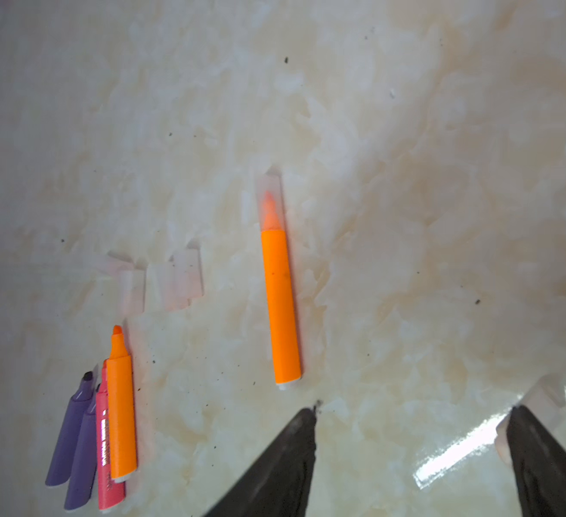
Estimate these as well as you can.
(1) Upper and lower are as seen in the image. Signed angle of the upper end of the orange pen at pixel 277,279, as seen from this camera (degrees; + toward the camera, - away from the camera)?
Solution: -6
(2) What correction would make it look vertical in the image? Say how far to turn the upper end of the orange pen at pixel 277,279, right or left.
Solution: turn it 6° right
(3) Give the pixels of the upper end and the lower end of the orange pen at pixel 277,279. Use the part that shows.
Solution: 266,173 and 288,386
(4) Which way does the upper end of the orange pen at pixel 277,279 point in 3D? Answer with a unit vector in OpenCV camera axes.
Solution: x=-0.10, y=-0.98, z=0.15
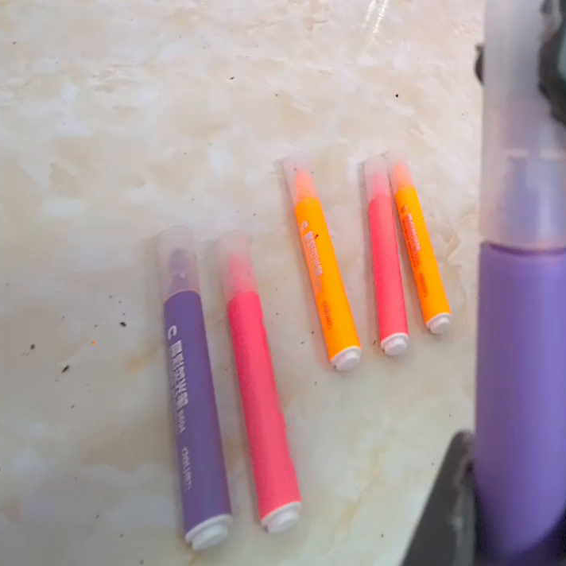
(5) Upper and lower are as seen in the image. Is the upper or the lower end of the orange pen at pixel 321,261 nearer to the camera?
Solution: lower
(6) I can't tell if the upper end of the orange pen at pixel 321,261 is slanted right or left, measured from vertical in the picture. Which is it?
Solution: left
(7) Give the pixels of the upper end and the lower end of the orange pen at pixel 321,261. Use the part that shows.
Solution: 293,156 and 349,369
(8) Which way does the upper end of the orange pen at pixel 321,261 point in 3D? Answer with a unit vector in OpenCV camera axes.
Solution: x=-0.21, y=-0.83, z=0.53
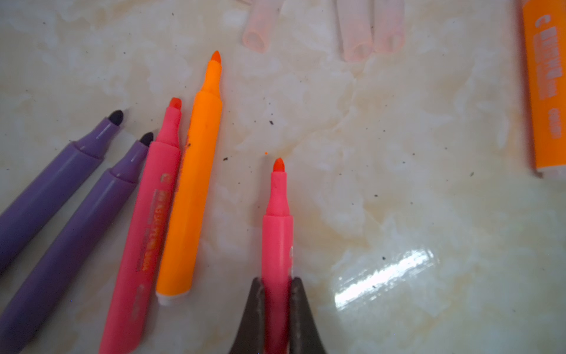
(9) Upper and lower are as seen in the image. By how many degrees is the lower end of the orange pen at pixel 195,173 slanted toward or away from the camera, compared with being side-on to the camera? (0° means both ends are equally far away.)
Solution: 8° toward
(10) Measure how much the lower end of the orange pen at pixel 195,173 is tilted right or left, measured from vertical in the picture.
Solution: 11° left
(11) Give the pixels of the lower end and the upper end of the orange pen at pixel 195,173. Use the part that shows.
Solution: 170,304 and 217,51
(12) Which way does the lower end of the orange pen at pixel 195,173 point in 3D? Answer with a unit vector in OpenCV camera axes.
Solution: x=-0.12, y=0.98, z=-0.16
